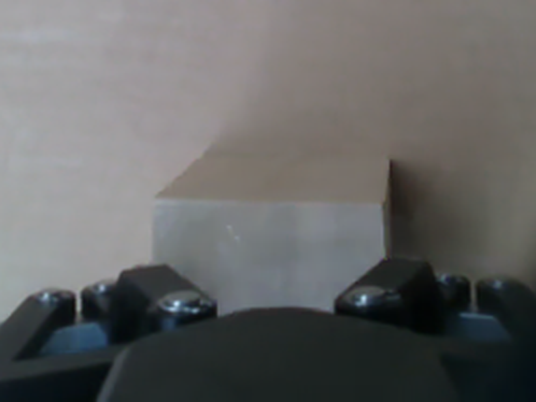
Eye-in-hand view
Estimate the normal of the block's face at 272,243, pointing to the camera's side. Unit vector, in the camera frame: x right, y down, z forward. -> (-0.11, 0.22, -0.97)
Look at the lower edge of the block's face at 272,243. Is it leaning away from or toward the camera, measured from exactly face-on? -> Away from the camera
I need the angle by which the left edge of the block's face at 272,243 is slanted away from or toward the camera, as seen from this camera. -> Away from the camera by 6°
